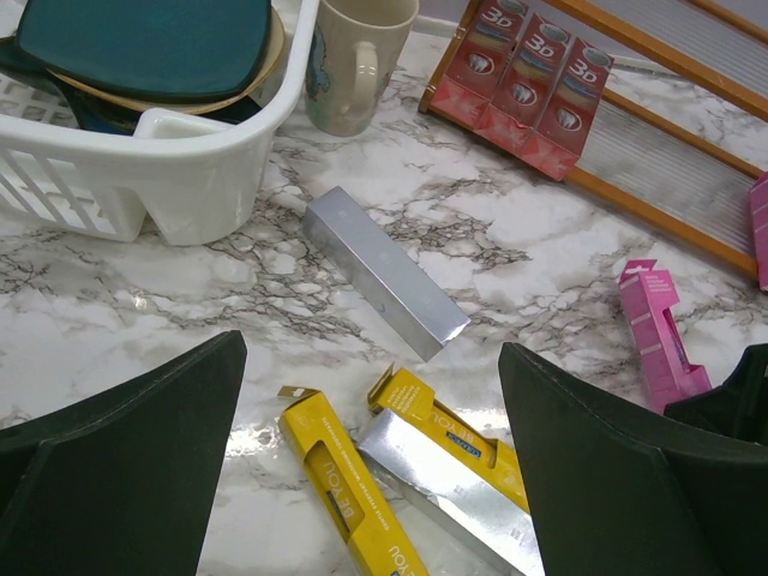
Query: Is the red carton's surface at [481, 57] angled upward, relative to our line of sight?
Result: yes
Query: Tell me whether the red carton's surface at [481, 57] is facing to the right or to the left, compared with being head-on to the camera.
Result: right
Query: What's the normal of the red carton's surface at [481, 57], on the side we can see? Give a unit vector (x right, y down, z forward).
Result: [0.23, -0.40, -0.89]
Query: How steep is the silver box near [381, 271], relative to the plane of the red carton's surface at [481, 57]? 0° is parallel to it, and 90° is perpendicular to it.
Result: 0 degrees
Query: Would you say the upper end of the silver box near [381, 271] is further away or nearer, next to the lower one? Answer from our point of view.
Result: further away
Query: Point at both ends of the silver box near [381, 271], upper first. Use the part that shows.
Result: [313, 200] and [448, 342]
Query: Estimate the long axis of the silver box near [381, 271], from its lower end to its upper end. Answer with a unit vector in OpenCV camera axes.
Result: [-0.68, -0.72, 0.15]
